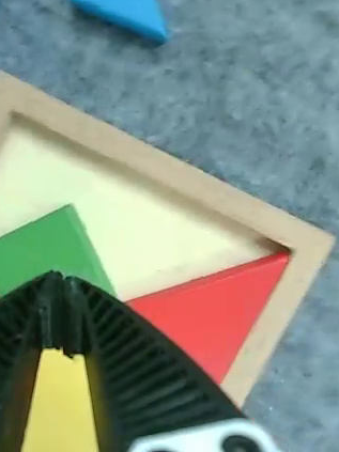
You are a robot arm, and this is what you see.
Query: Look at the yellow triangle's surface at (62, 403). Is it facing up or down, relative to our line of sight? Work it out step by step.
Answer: Normal (right, down, forward): x=0.05, y=0.16, z=-0.99
Result: down
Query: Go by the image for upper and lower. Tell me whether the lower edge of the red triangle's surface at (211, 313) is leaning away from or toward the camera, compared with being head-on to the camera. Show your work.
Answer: Normal (right, down, forward): x=0.09, y=0.13, z=-0.99
Result: away from the camera
